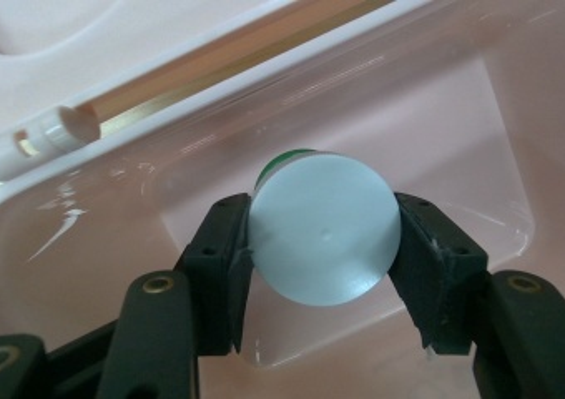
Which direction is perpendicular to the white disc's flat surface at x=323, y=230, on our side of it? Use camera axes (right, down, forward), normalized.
[0.04, 0.13, -0.99]
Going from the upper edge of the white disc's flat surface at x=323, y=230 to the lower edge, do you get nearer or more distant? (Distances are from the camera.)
more distant
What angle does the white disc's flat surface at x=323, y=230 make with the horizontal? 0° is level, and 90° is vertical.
5°
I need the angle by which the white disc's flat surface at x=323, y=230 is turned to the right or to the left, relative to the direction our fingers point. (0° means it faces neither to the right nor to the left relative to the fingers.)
right by 3°
